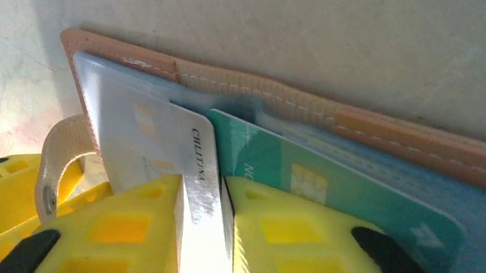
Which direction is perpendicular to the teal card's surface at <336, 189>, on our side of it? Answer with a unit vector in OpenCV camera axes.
(-0.59, 0.49, -0.65)
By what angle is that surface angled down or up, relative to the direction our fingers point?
1° down
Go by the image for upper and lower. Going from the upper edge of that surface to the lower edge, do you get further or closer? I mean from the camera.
further
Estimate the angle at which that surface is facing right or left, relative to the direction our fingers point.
42° left
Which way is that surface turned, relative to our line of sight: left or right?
left
